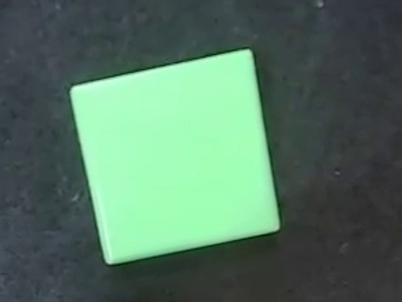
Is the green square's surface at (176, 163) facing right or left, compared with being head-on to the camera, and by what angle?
6 degrees right

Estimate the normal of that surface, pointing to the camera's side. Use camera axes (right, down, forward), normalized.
x=0.14, y=-0.01, z=-0.99

